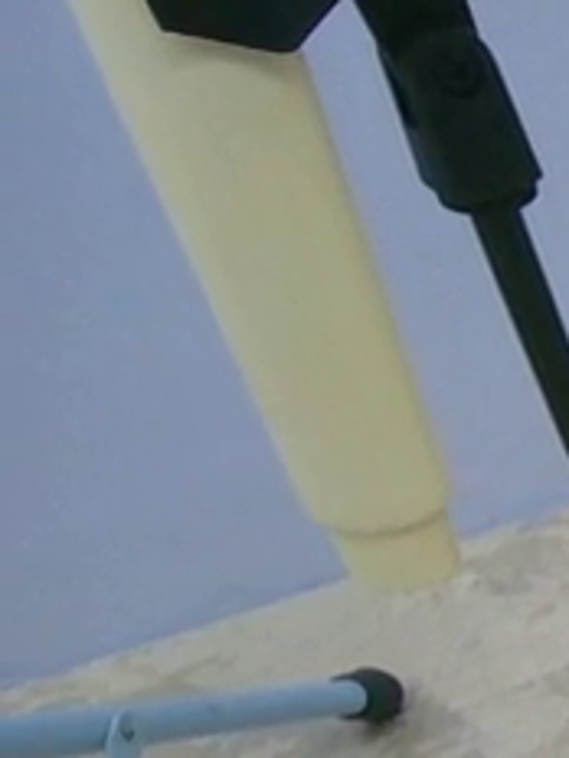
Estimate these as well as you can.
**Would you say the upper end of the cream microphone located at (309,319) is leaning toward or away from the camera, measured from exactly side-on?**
toward

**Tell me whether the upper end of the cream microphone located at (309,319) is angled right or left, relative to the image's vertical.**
left

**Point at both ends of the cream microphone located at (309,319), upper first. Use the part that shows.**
(177,1) and (417,587)

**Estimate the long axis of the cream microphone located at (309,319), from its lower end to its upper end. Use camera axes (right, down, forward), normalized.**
(-0.24, -0.87, -0.44)

